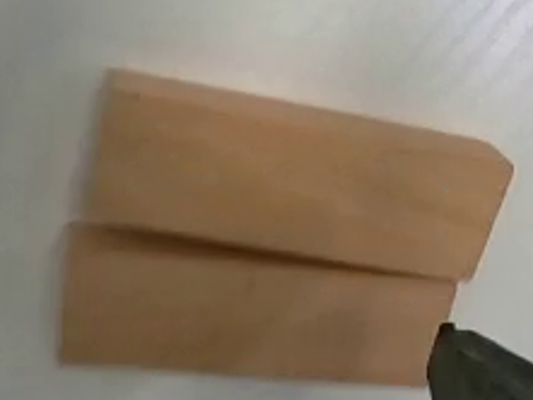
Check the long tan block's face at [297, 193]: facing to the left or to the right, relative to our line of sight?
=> right
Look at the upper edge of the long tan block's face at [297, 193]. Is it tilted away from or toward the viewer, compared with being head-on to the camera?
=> toward
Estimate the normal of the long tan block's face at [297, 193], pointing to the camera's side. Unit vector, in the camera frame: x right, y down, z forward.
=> x=0.17, y=0.36, z=-0.92
